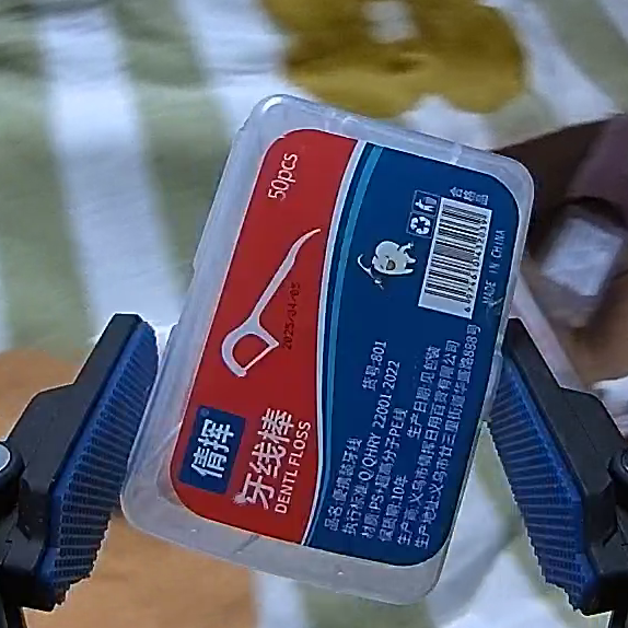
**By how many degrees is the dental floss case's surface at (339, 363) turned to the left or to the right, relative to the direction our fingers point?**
1 degree right

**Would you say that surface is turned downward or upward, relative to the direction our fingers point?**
Up

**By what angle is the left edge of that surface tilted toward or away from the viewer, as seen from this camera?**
3 degrees toward

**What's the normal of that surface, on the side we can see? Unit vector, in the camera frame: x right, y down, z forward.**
[0.02, -0.17, -0.99]

